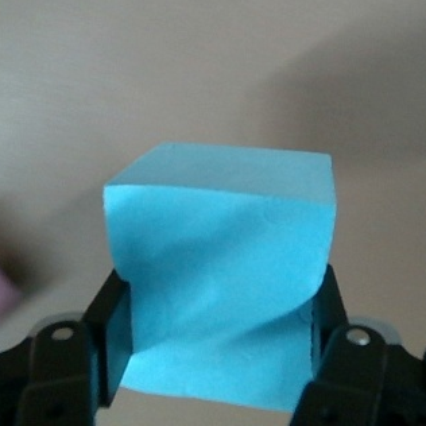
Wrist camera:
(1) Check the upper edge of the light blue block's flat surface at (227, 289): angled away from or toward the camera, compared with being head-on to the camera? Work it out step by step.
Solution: Normal (right, down, forward): x=-0.19, y=0.39, z=-0.90
Result: toward
